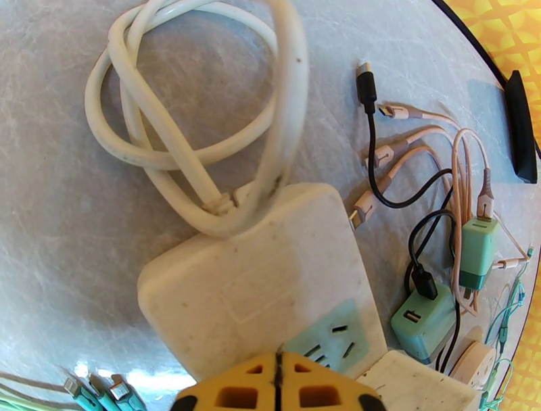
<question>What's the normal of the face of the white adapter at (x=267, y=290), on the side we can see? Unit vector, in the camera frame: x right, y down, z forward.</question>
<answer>(0.38, 0.04, -0.92)</answer>
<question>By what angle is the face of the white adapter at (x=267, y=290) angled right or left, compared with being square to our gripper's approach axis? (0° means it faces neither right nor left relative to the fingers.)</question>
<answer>right by 24°</answer>
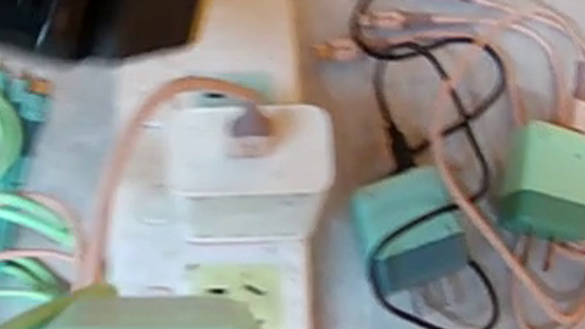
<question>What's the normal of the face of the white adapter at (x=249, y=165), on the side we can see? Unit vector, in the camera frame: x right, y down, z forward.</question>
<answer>(0.07, -0.34, -0.94)</answer>
